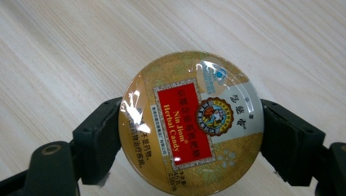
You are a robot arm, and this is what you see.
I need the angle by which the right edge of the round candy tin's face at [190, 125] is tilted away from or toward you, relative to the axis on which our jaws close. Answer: 1° toward me
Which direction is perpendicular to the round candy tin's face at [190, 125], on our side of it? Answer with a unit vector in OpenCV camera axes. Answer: x=-0.01, y=-0.05, z=-1.00
